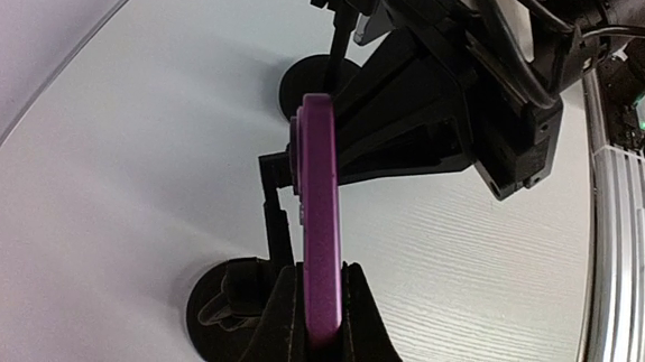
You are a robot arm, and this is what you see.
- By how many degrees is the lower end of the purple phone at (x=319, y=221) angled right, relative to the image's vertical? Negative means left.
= 3
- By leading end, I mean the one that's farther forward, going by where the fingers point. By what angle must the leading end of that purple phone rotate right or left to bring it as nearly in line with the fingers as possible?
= turn it 4 degrees right
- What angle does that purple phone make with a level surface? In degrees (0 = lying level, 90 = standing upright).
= 5 degrees
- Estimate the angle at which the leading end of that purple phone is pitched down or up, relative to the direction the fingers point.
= 33 degrees up
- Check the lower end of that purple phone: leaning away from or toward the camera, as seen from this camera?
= toward the camera
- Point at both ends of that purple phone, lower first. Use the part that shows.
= (x=327, y=348) and (x=312, y=94)
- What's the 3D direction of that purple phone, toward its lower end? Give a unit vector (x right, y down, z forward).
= (0.06, 0.95, -0.30)
